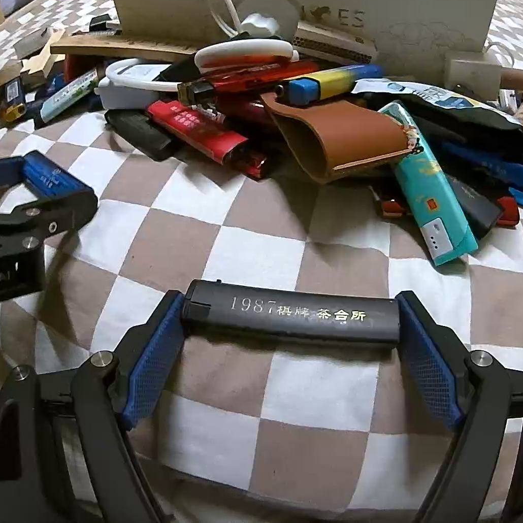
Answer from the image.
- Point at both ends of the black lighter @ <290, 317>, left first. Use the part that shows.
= <181, 300> and <401, 326>
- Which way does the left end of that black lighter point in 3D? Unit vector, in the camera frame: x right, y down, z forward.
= x=-0.98, y=-0.12, z=0.15
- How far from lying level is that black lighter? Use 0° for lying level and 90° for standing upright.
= 0°
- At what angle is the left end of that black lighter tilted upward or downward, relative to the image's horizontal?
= 7° up
